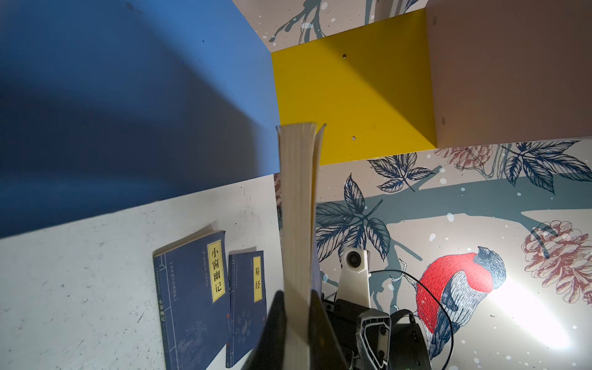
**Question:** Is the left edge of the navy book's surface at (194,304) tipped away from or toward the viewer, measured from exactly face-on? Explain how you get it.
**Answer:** Normal (right, down, forward): x=0.94, y=-0.10, z=-0.31
Result: Toward

